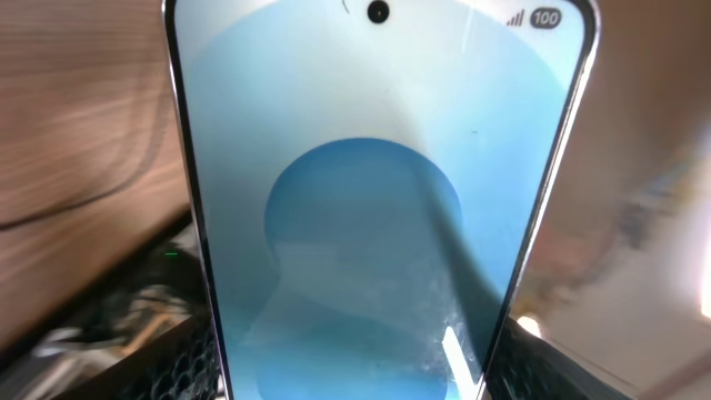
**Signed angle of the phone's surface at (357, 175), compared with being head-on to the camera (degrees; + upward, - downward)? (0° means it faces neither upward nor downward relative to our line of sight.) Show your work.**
Normal (right, down, forward): x=-0.04, y=0.45, z=-0.89
Result: -23

